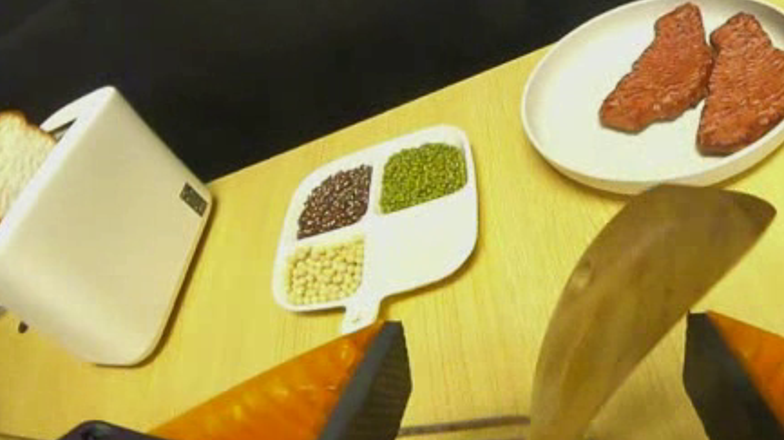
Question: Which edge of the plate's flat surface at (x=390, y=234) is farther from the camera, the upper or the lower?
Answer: upper

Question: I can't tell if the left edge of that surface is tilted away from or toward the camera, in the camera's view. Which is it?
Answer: away

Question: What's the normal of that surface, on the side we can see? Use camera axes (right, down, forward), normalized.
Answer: (-0.50, -0.60, -0.62)

